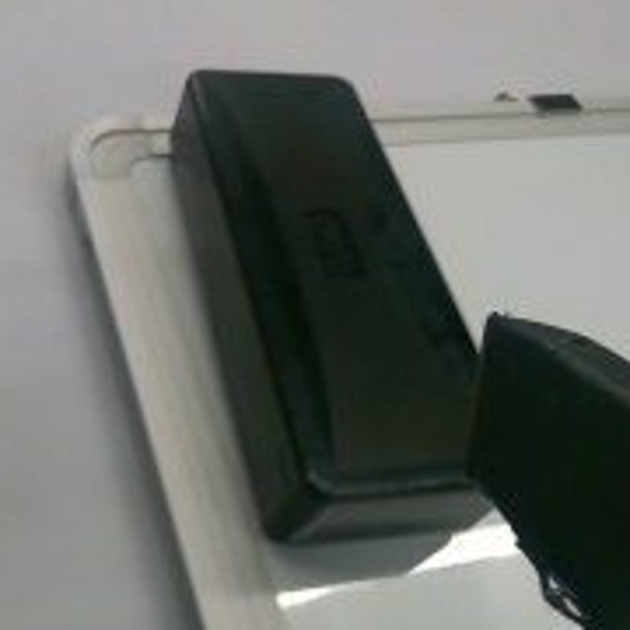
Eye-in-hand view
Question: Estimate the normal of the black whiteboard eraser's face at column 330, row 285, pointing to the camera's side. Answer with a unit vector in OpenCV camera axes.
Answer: (0.29, -0.59, -0.75)

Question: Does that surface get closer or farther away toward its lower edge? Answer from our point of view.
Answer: closer

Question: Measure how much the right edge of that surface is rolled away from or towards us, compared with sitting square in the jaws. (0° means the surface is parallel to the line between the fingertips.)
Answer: away from us by 7°

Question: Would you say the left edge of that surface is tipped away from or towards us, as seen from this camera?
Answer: towards us

